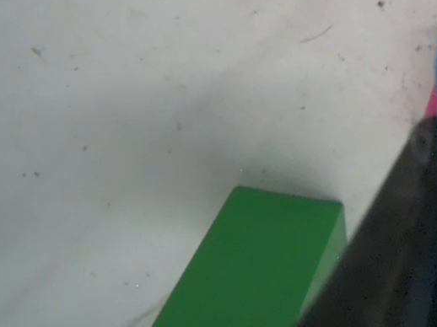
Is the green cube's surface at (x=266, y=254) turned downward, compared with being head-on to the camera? nope
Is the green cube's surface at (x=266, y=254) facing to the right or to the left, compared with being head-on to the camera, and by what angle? 14° left
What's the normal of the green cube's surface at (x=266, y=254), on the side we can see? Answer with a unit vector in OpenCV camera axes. [-0.25, -0.59, -0.77]
